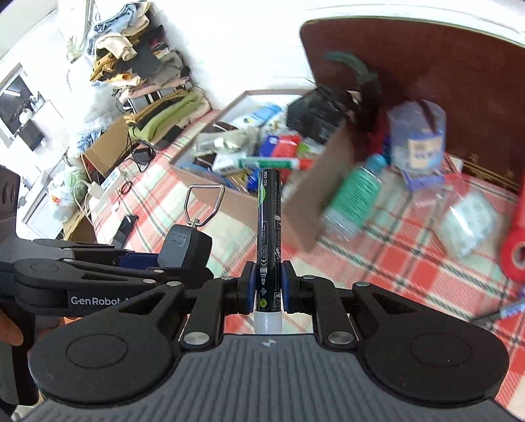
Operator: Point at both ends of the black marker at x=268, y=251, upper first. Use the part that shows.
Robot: x=269, y=168 and x=268, y=333
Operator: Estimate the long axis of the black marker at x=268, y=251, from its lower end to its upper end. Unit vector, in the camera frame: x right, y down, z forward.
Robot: [0.01, -0.90, 0.43]
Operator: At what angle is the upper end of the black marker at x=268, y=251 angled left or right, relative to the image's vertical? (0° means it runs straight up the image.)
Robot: 0°
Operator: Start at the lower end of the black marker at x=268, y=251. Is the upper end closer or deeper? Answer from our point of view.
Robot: Deeper
